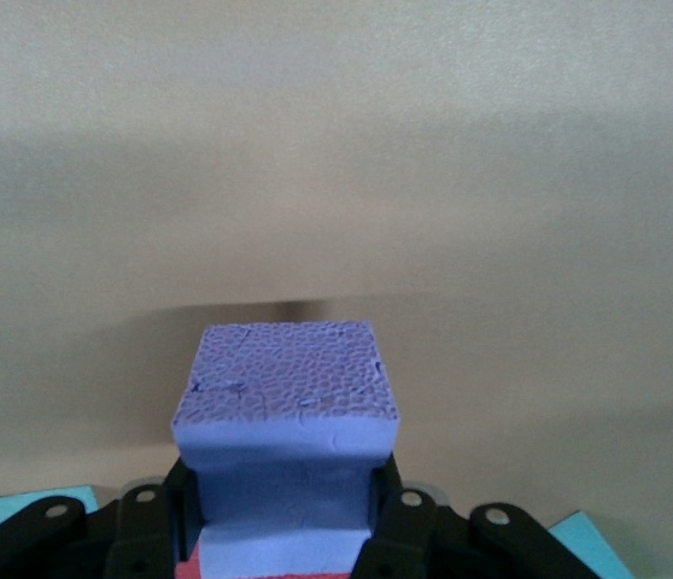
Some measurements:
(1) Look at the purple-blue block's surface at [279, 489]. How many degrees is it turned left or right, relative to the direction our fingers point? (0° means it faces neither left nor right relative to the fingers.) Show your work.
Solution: Normal (right, down, forward): x=0.08, y=0.36, z=-0.93
Fingers: x=-0.03, y=-0.08, z=1.00
Result: right by 3 degrees
